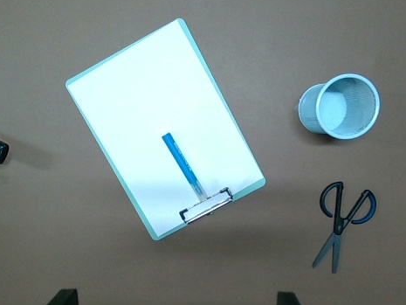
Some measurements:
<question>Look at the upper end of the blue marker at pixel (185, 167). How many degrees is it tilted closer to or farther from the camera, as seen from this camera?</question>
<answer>Closer by 7°.</answer>
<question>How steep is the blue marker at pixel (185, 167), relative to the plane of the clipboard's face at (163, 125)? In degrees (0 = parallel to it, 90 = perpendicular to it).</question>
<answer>4°.</answer>
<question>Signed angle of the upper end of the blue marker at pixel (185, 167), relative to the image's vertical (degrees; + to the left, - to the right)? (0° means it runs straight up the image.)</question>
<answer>31</answer>
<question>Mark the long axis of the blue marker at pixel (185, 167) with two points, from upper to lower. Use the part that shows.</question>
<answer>(165, 134) and (204, 200)</answer>
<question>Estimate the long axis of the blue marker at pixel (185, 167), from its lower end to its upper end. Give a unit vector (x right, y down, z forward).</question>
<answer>(-0.51, -0.85, -0.11)</answer>
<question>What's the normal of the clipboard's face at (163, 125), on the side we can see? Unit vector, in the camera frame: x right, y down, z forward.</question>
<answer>(-0.01, 0.06, -1.00)</answer>
